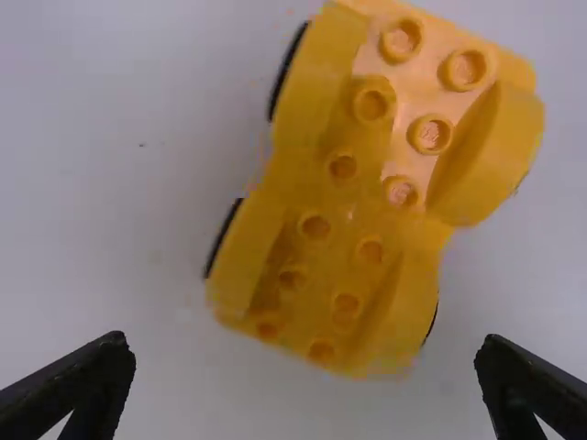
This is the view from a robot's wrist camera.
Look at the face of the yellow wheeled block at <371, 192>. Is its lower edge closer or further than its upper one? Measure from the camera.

further

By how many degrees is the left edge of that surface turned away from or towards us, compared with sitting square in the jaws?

away by 3 degrees

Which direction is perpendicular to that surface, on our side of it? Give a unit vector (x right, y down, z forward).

x=-0.07, y=0.21, z=-0.98

